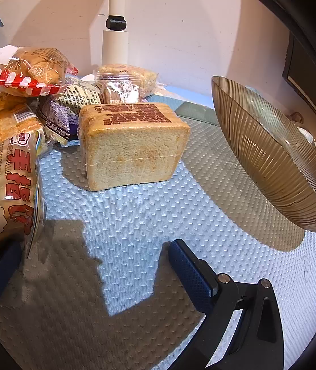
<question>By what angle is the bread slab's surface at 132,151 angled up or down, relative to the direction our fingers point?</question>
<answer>35° down</answer>
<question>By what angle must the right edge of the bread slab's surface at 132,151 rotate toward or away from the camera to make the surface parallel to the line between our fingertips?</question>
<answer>Turn it 10° toward the camera</answer>
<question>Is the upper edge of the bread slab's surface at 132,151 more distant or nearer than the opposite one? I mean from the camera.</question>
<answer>Nearer</answer>
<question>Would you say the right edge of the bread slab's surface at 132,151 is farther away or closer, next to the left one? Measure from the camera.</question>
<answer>Farther away</answer>
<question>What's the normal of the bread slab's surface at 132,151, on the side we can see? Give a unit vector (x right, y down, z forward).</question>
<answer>x=0.39, y=0.73, z=-0.55</answer>
